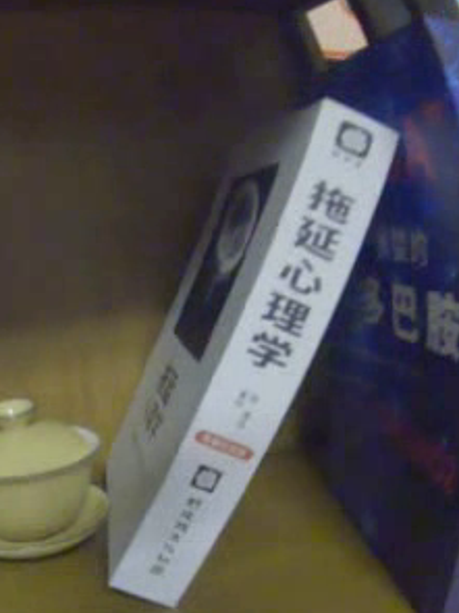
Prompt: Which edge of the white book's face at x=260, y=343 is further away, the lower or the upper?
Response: Lower

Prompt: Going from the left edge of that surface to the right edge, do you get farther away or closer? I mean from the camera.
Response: Farther away

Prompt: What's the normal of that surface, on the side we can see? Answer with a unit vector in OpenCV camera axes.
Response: [0.13, 0.10, -0.99]

